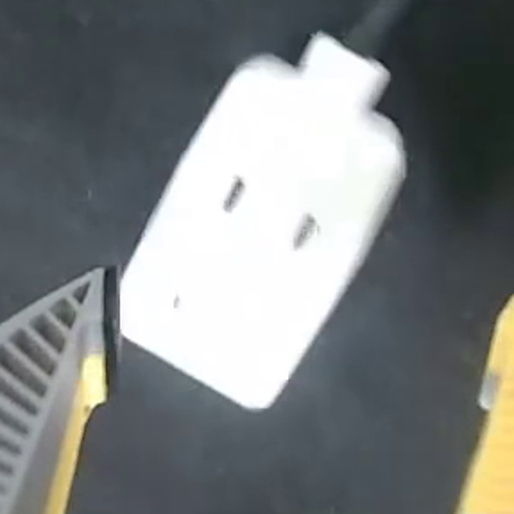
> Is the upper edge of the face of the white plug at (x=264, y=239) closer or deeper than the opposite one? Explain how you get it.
Normal (right, down, forward): x=-0.16, y=0.24, z=-0.96
Result: closer
